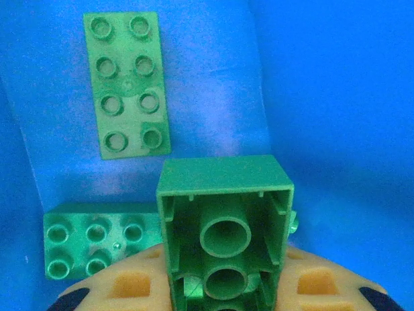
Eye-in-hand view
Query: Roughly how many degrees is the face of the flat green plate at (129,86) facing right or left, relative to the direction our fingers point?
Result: right by 9 degrees
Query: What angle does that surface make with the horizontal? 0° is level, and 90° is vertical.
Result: 2 degrees
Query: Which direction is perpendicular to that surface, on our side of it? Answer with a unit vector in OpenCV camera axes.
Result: (0.10, 0.10, -0.99)
